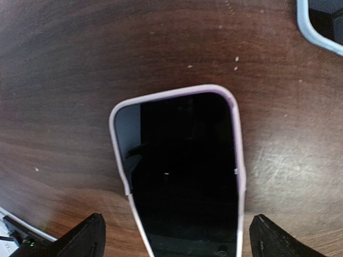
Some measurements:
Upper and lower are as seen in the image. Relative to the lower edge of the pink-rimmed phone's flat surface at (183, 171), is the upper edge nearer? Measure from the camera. Yes
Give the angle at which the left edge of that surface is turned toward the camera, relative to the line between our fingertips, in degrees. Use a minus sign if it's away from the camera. -7
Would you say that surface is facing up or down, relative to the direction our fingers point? Up
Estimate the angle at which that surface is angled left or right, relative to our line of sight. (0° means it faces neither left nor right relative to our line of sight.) 6 degrees left
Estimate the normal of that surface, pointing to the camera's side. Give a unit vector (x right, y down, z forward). (-0.16, 0.19, -0.97)
